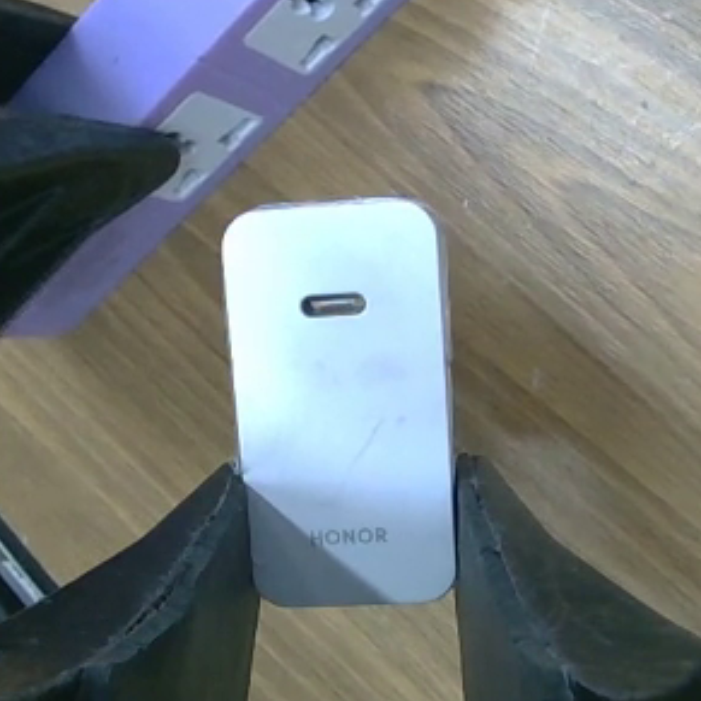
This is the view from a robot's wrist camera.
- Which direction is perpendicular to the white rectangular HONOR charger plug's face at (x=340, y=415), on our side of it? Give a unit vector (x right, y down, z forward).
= (-0.07, 0.13, -0.99)
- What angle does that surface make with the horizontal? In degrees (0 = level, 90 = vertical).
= 24°.
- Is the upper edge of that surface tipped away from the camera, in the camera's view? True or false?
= False.
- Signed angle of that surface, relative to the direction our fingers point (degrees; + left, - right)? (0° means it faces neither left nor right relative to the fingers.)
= 2
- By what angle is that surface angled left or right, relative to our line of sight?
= Left by 5°.
